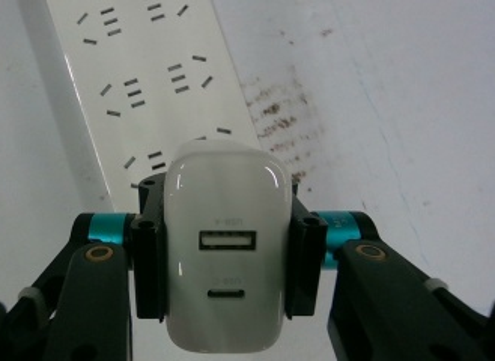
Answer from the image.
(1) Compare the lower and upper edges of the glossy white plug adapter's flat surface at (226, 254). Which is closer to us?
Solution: Upper.
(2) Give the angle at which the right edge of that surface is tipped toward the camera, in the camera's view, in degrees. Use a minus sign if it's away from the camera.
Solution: -7
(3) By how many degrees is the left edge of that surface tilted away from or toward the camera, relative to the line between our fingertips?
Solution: 1 degree away.
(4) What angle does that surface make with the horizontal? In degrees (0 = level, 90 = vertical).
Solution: 11 degrees.
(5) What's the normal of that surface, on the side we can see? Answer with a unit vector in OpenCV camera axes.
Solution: (0.18, 0.18, -0.97)
